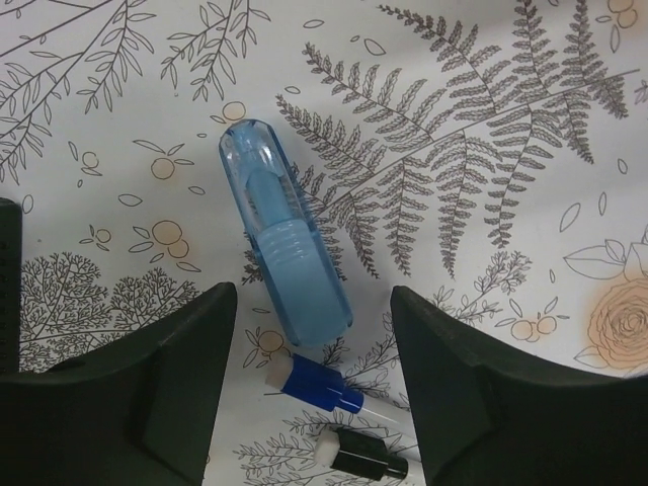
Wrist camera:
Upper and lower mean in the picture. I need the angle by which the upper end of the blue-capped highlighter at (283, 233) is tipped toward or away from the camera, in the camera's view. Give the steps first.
Ends: upper (237, 122); lower (328, 341)
Axis, lower to upper (right, down, forward): (-0.36, -0.91, -0.20)
Result: 9 degrees toward.
